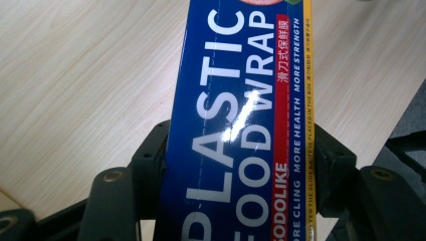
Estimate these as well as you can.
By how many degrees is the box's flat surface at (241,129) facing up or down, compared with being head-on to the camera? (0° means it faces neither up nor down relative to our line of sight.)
13° up

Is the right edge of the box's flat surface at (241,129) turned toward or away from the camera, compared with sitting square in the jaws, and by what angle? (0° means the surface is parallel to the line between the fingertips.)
0°

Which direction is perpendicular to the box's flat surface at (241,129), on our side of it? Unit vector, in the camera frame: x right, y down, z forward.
x=0.00, y=-0.26, z=-0.97

